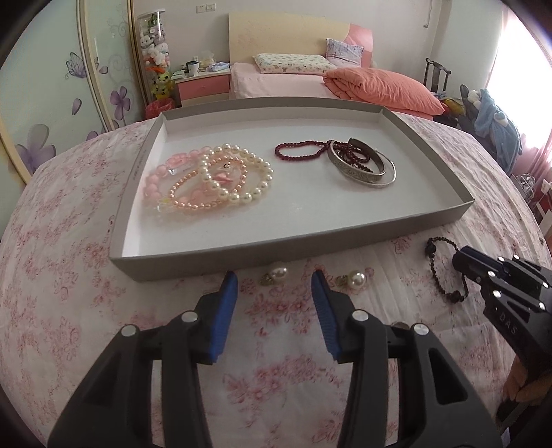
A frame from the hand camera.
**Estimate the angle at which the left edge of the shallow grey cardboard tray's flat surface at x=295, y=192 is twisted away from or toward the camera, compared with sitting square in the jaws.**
2° toward the camera

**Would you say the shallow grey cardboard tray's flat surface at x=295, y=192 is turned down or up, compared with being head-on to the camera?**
up

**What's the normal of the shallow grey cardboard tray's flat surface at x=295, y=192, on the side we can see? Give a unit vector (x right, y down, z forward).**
x=0.06, y=-0.57, z=-0.82

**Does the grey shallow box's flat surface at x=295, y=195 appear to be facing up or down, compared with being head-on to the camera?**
up

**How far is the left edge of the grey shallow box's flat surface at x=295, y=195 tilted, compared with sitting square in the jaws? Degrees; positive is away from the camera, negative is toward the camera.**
-2

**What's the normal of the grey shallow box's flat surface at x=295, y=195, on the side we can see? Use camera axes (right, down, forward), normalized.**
x=0.06, y=-0.57, z=-0.82

